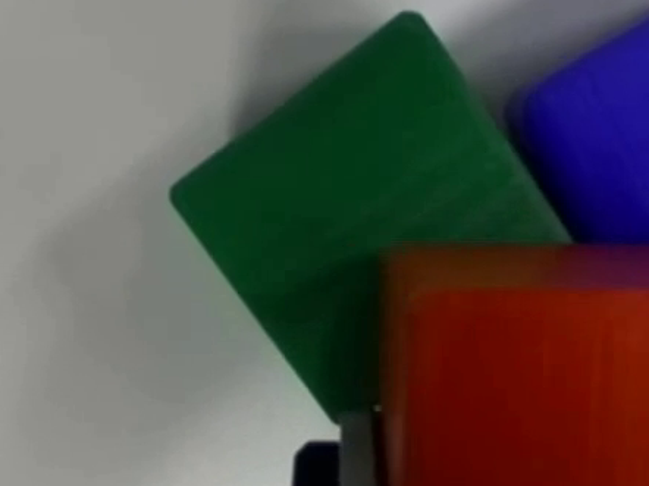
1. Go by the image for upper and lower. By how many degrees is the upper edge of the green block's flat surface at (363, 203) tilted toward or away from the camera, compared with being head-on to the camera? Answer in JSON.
{"direction": "toward", "degrees": 5}
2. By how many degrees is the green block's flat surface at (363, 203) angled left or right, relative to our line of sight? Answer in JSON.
{"direction": "left", "degrees": 4}
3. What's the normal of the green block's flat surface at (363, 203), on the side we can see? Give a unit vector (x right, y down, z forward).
[-0.11, 0.13, -0.99]
